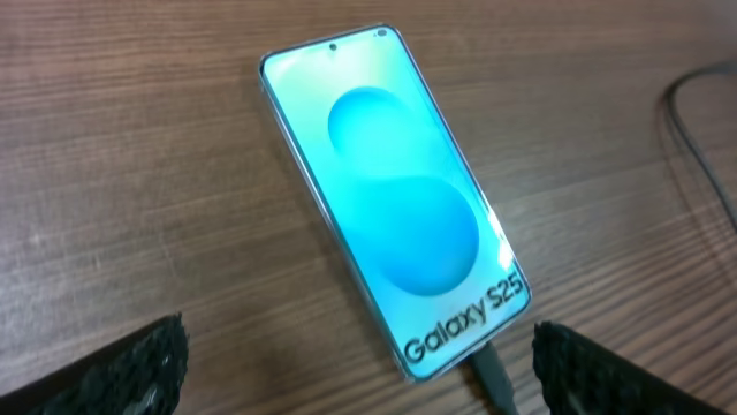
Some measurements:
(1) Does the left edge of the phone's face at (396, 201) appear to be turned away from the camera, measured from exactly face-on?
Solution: no
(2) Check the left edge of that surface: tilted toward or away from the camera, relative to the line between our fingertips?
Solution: toward the camera
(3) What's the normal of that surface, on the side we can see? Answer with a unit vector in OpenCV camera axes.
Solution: (0.29, -0.20, -0.94)
